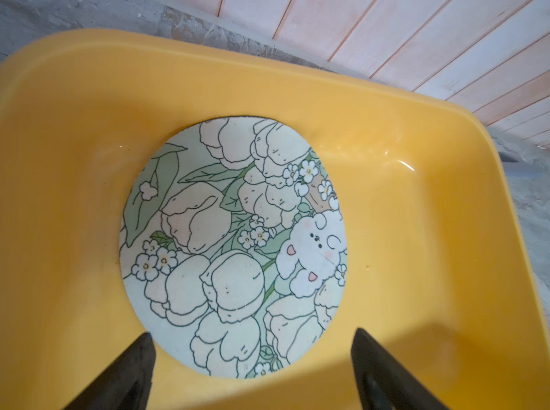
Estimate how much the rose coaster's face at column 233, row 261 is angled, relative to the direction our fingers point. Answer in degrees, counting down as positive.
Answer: -38
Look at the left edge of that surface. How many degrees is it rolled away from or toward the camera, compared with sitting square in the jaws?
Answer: Toward by 19 degrees
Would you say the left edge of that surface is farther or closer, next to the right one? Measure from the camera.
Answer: Closer
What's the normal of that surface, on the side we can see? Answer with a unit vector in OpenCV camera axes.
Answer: [0.40, -0.19, -0.90]
